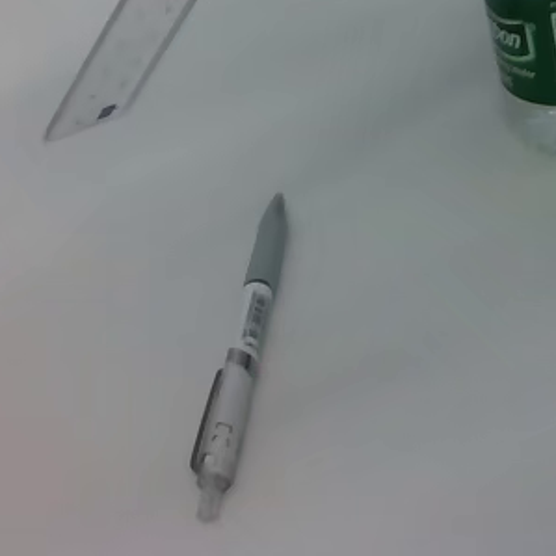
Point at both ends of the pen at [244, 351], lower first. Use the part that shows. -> [202, 520] and [282, 194]
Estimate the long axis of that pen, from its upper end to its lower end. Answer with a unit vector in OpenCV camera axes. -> x=-0.15, y=0.70, z=-0.70
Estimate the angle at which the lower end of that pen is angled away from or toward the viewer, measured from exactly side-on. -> 41° toward the viewer
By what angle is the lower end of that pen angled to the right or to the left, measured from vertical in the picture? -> 14° to the left
